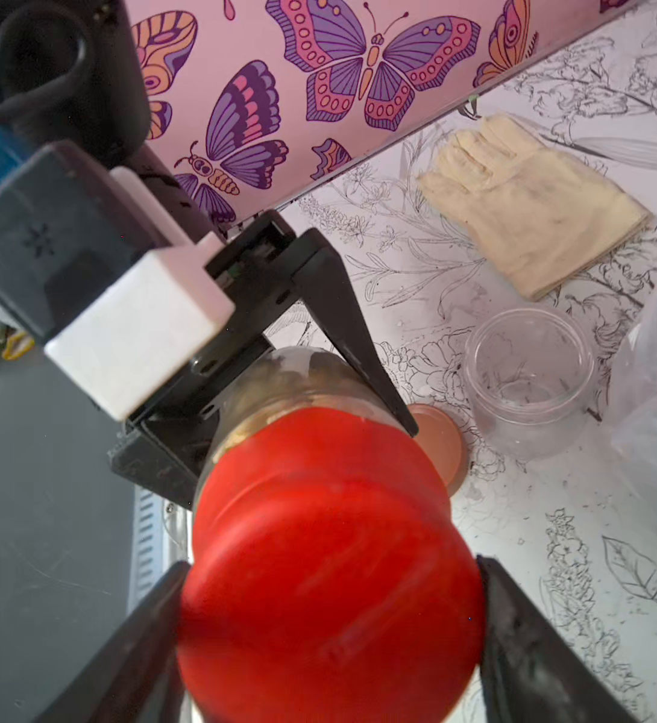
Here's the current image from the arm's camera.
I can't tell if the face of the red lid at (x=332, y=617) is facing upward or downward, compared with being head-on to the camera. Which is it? Down
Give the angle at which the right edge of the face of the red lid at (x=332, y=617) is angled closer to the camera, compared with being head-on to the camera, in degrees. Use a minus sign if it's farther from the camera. -4
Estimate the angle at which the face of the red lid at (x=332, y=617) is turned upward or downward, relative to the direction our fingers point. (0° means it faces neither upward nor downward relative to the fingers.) 19 degrees up
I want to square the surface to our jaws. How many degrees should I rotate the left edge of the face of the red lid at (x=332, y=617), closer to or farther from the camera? Turn it 4 degrees farther from the camera
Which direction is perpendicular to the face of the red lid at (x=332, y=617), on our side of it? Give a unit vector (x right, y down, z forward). (0.05, 0.14, -0.99)
